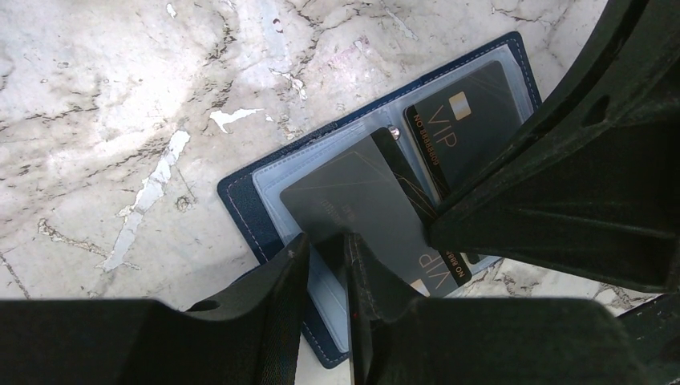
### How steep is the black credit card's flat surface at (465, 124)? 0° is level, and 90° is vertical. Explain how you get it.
Normal (right, down, forward): (0.20, -0.01, -0.98)
Up: (0.26, 0.12, -0.96)
Result: 8 degrees

